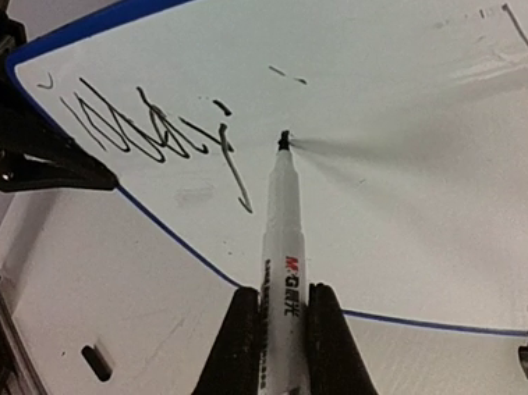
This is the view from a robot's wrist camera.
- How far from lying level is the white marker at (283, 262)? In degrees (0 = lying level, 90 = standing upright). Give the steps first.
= Ends: upper (284, 131); lower (282, 394)
Axis, lower to upper (right, down, forward): [0.04, -0.63, 0.78]
Up: [-0.62, -0.32, -0.72]
Result: 23 degrees.
